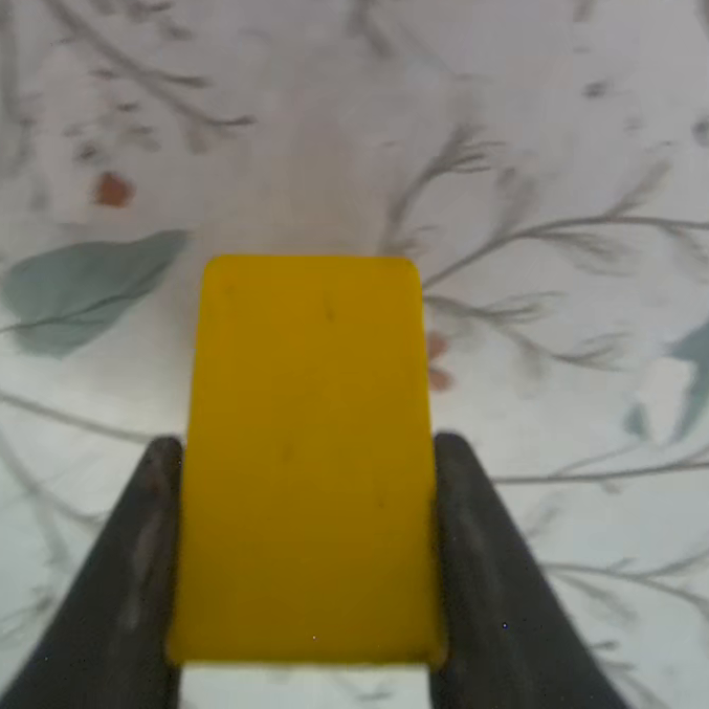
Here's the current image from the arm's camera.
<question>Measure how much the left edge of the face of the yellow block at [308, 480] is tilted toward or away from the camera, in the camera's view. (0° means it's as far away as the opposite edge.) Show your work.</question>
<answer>Normal (right, down, forward): (0.20, -0.22, -0.95)
Result: toward the camera by 8 degrees</answer>
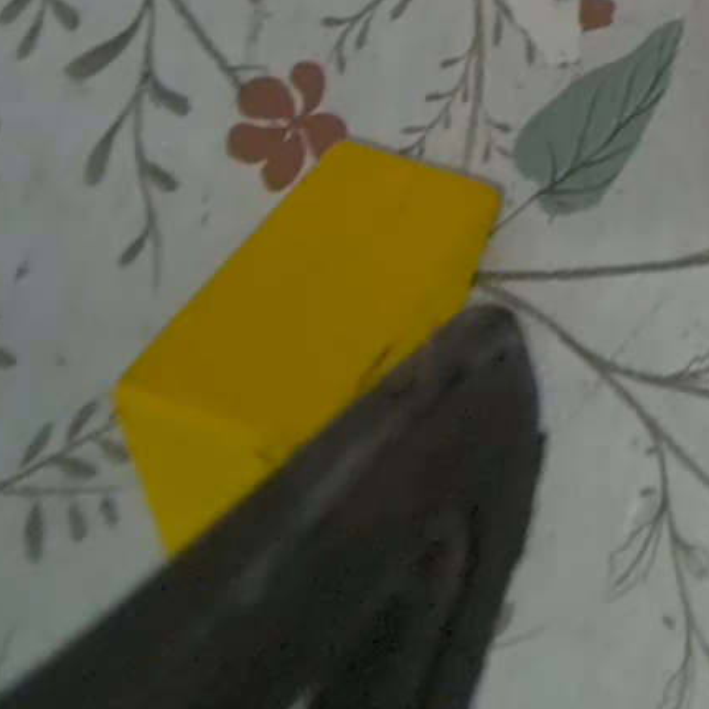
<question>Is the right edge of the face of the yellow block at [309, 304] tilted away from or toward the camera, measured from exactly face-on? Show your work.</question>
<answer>Normal (right, down, forward): (-0.18, -0.57, -0.80)
Result: toward the camera</answer>
